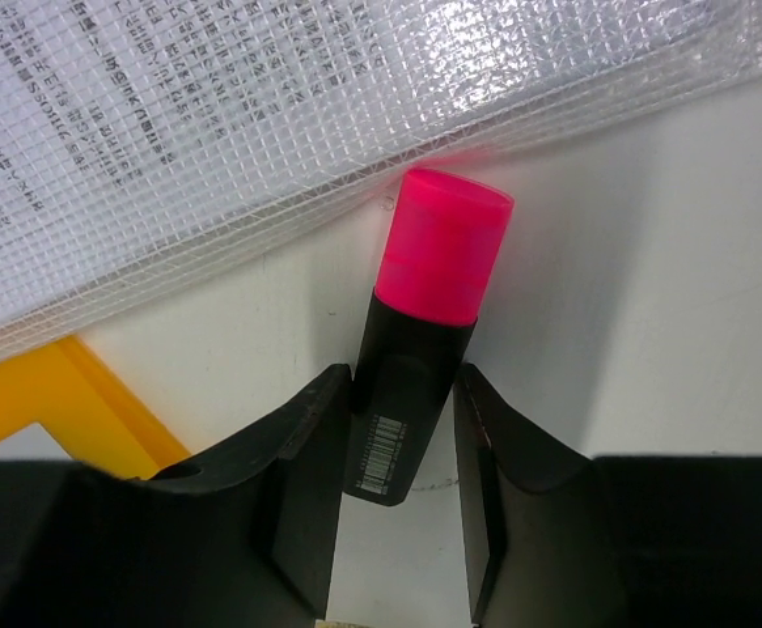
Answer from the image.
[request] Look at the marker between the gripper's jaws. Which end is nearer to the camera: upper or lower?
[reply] Upper.
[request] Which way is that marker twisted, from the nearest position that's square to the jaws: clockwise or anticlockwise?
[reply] Clockwise.
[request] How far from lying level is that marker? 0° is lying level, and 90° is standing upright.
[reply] 1°.
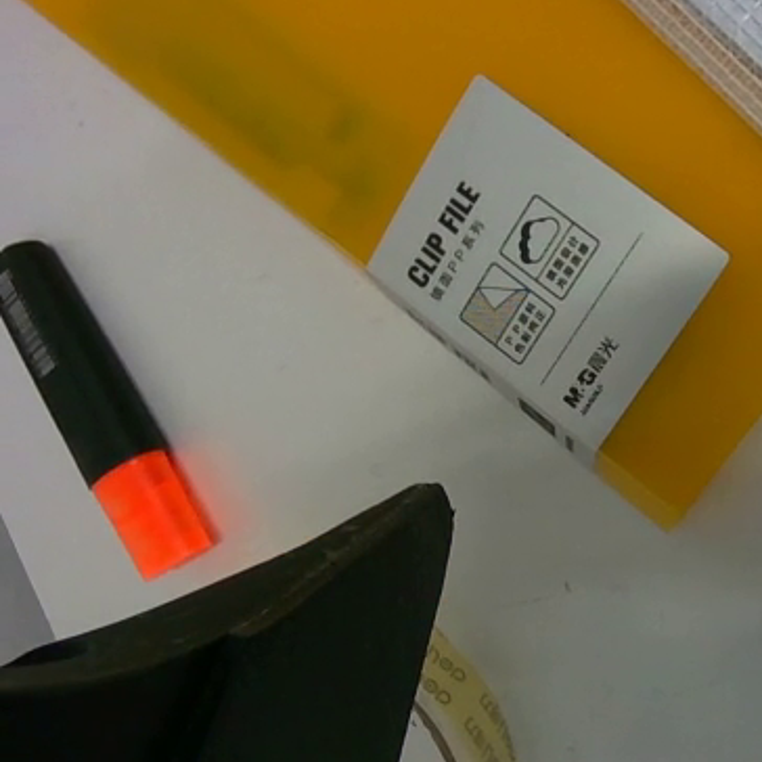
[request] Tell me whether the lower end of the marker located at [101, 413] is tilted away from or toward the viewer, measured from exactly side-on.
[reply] Toward.
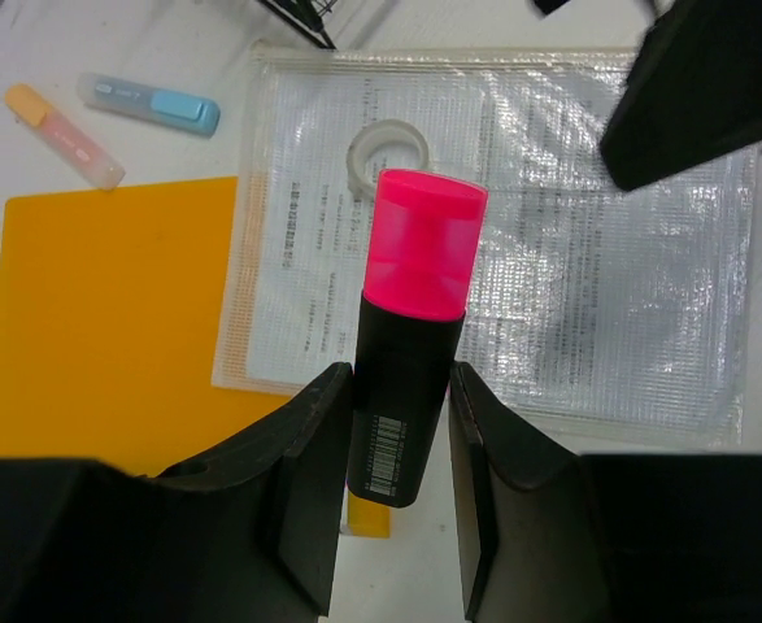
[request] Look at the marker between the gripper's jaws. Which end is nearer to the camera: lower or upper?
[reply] Upper.
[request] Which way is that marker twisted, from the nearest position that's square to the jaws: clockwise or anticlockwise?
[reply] Clockwise.
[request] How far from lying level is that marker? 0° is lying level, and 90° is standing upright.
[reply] 29°.
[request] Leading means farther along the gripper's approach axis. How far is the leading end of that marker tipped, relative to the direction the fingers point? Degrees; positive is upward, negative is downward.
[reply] 67
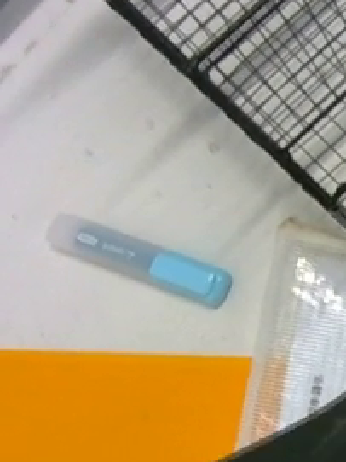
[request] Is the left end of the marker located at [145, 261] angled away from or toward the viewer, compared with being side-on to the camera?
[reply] Away.
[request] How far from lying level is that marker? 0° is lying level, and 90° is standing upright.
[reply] 3°.
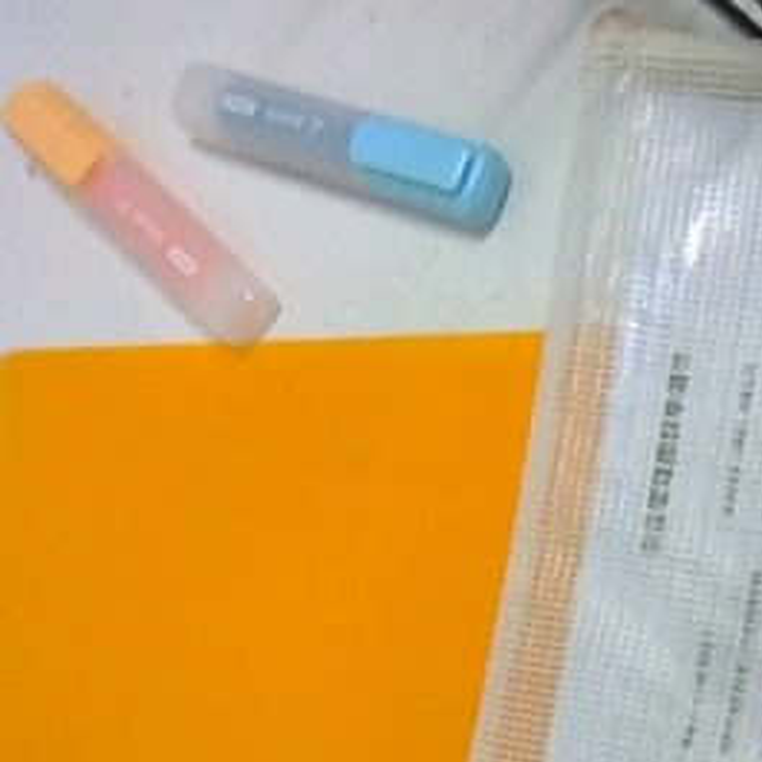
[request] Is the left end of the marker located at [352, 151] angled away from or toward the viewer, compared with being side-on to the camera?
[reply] Away.
